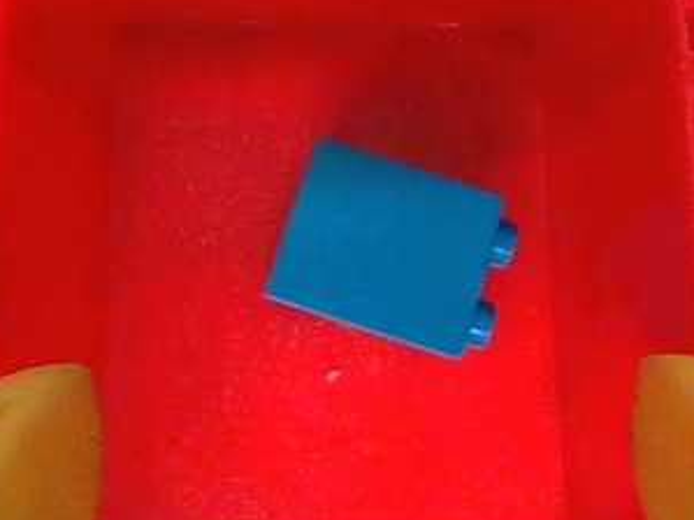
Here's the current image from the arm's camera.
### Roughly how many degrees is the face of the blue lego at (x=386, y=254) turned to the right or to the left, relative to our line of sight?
4° to the right.

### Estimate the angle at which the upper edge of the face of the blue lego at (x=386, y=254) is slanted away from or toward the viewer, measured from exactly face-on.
2° away from the viewer.

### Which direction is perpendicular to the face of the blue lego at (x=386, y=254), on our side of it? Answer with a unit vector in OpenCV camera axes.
(0.03, -0.02, -1.00)

